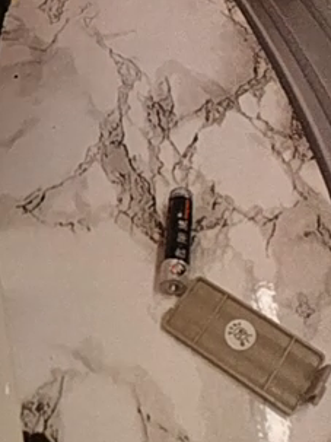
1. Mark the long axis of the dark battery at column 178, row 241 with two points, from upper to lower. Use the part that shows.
column 182, row 187 and column 171, row 294
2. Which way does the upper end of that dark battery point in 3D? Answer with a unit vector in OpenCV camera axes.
(0.08, -0.82, 0.57)
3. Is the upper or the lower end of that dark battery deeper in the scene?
Upper.
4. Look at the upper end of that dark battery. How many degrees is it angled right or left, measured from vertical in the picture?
6 degrees right.
